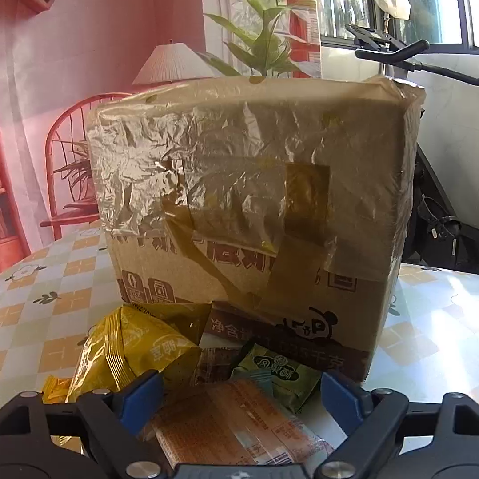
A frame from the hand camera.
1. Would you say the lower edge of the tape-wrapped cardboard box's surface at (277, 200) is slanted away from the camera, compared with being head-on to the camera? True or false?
True
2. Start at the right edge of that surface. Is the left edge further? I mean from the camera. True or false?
True
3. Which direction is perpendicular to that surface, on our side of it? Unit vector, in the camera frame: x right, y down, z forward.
[-0.51, 0.37, -0.78]
